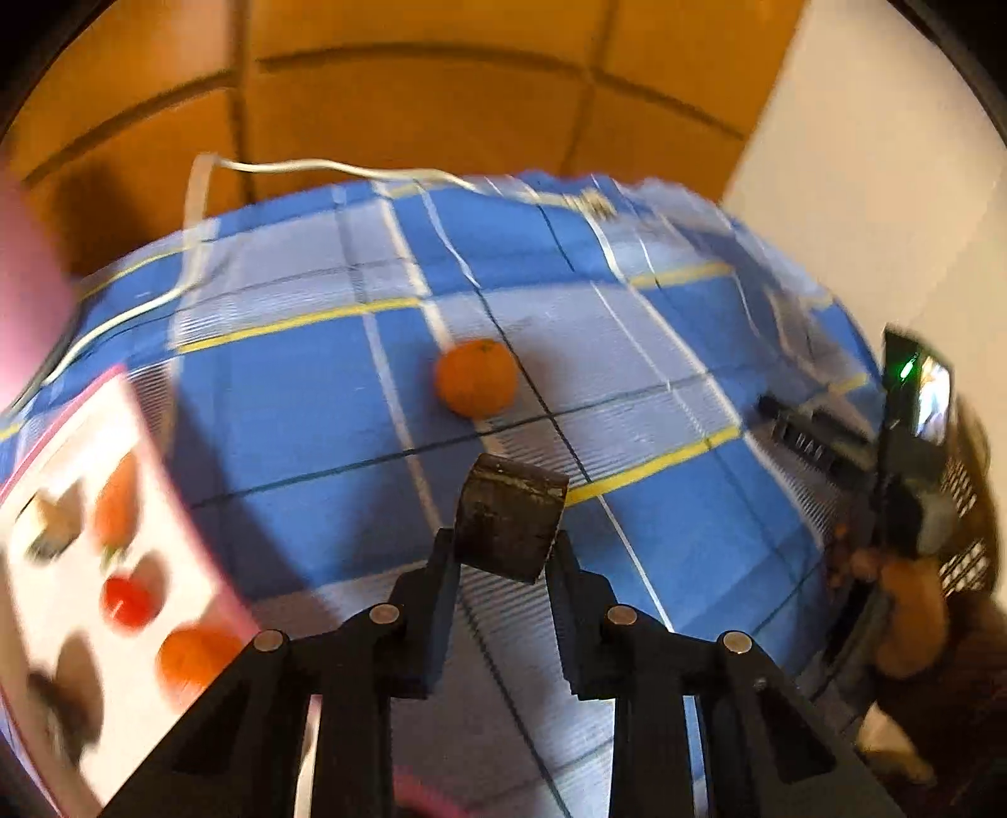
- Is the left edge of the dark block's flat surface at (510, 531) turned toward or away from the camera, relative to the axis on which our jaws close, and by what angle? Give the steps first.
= Normal (right, down, forward): x=-0.17, y=0.10, z=-0.98
Line between the fingertips: x=1.00, y=0.01, z=0.02
Result: 11 degrees away
